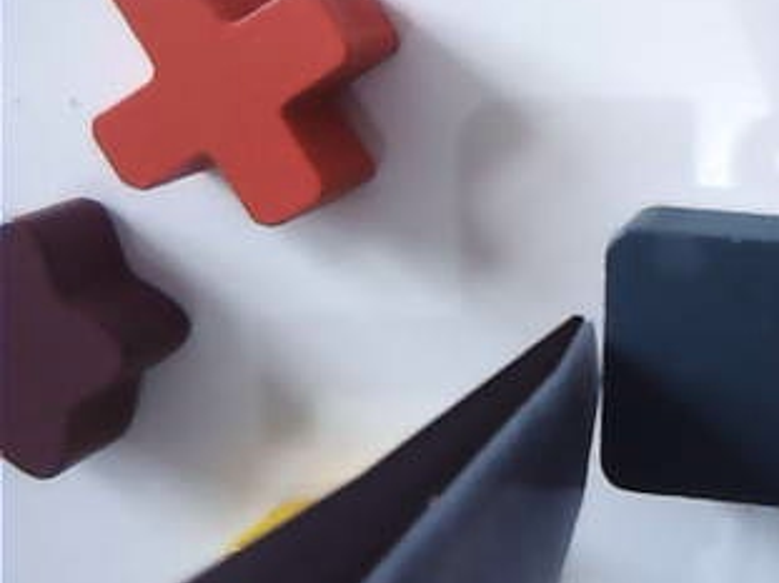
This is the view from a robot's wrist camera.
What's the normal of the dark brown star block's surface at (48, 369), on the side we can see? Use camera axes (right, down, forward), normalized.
x=-0.40, y=0.27, z=-0.87

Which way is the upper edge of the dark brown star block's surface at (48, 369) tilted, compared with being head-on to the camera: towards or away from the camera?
towards

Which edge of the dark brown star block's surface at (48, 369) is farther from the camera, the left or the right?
left

